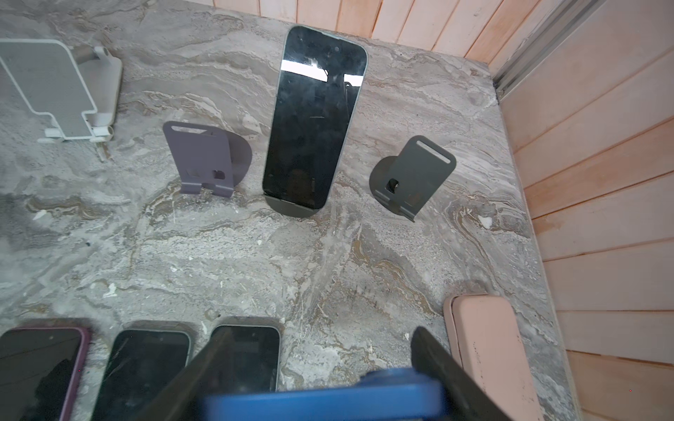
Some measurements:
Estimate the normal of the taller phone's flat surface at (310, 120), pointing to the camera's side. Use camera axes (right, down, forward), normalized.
[0.00, 0.45, -0.89]
